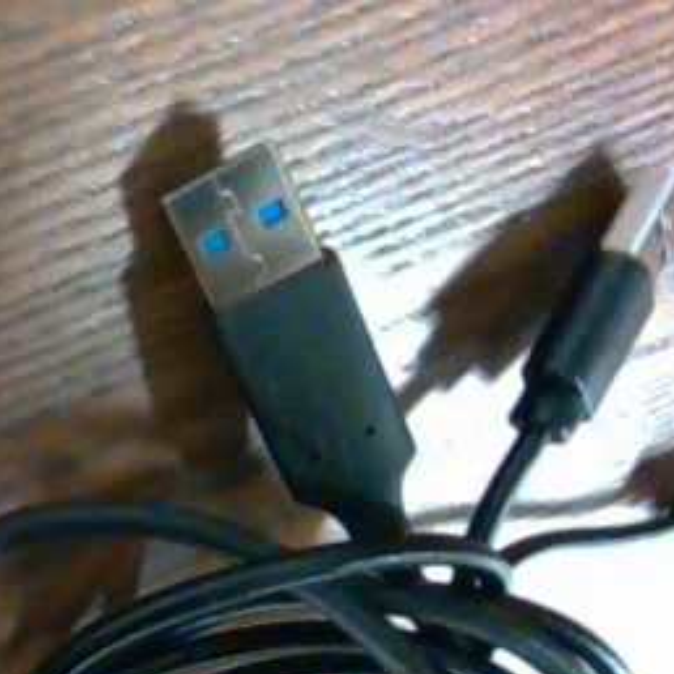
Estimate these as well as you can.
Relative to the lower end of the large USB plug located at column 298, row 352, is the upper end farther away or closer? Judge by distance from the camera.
Closer
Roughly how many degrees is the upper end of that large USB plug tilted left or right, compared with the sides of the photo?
24 degrees left
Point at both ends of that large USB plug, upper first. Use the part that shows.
column 216, row 166 and column 378, row 538
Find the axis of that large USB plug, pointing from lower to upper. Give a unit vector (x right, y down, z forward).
(-0.36, -0.87, -0.35)
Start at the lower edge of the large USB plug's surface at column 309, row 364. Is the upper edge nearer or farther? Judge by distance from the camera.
Nearer
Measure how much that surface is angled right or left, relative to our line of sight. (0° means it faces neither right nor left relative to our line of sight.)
20 degrees right
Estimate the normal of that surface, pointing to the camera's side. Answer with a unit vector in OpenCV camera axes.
(0.37, 0.21, -0.91)
